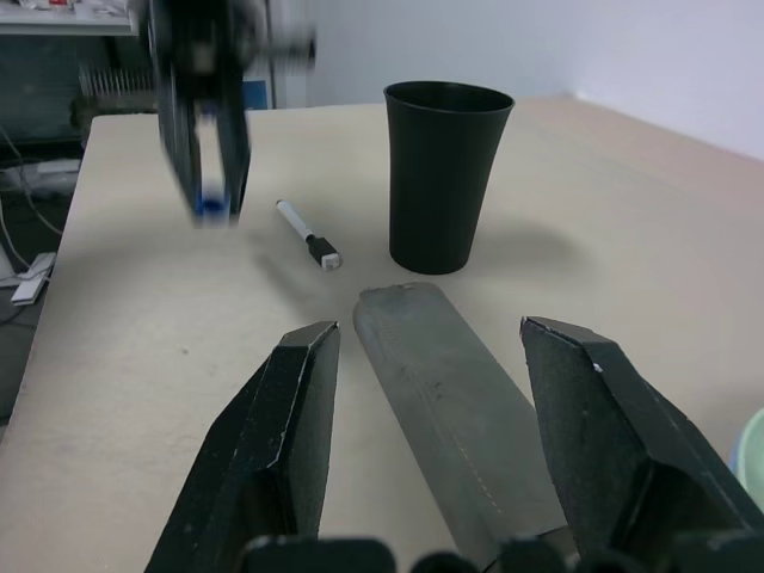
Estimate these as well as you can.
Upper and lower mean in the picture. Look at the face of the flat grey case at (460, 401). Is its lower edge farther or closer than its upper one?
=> closer
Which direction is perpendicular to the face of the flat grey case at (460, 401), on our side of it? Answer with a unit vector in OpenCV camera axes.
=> (0.04, -0.83, -0.55)
